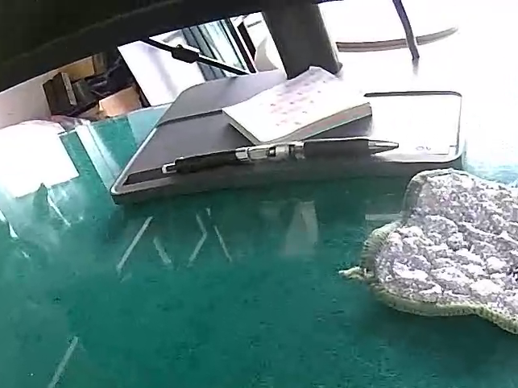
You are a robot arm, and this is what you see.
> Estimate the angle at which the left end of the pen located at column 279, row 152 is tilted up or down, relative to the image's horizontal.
Down by 5°
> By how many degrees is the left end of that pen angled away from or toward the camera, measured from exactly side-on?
Away by 21°
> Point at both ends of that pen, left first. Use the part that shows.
column 162, row 168 and column 398, row 146
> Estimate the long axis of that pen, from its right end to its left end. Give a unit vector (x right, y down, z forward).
[-0.92, 0.07, 0.38]
